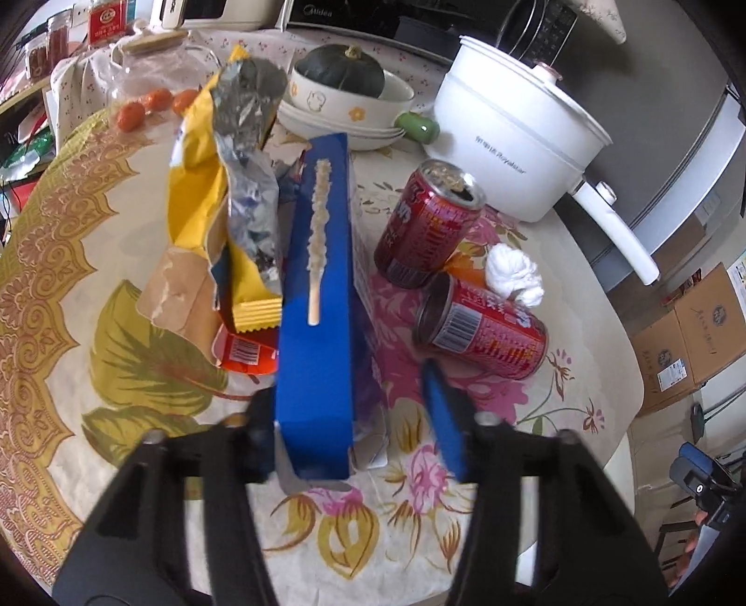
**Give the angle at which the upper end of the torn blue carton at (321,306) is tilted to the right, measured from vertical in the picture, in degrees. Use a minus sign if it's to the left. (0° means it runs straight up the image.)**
0

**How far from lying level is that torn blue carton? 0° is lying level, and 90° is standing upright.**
1°

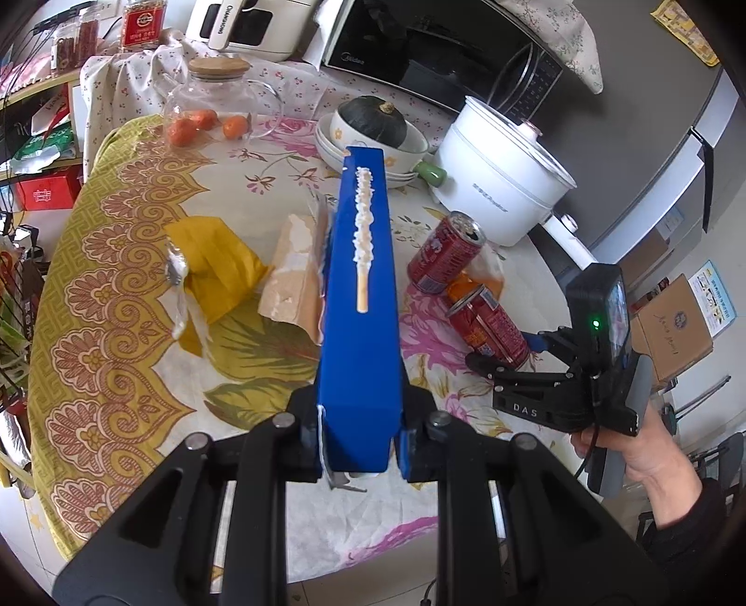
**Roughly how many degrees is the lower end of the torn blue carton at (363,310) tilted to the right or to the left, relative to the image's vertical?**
0°

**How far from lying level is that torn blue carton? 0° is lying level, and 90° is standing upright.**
2°

